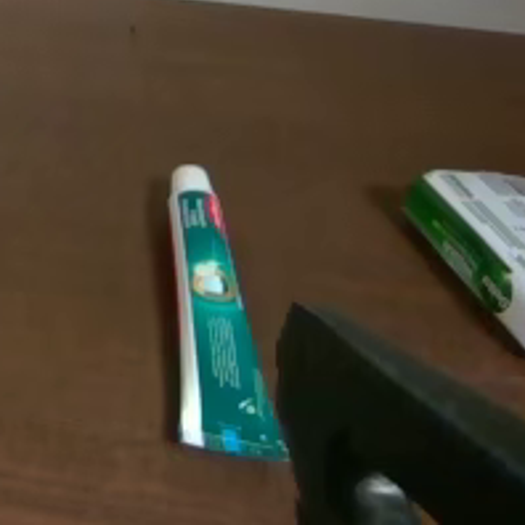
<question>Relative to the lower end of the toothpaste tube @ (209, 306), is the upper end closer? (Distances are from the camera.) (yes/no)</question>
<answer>No</answer>
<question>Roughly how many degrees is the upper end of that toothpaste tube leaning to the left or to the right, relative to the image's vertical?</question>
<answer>To the left by 8°</answer>
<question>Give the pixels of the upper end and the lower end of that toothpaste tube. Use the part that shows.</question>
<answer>(189, 167) and (232, 459)</answer>
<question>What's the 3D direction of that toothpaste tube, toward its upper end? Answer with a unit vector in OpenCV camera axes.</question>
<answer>x=-0.11, y=-0.73, z=0.68</answer>
